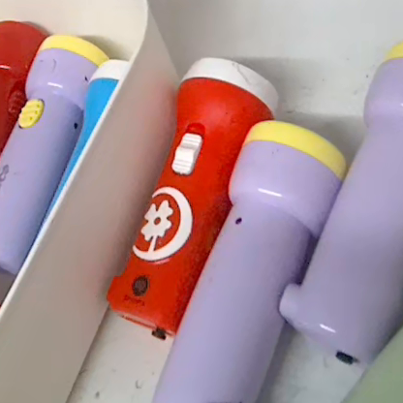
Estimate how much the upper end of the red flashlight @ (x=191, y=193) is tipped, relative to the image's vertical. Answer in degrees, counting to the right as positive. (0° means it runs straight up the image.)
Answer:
19
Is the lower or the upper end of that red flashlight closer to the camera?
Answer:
Lower
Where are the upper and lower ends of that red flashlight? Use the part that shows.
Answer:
(x=235, y=62) and (x=145, y=330)
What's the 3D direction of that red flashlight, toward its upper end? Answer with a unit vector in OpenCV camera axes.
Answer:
[0.33, -0.91, 0.25]
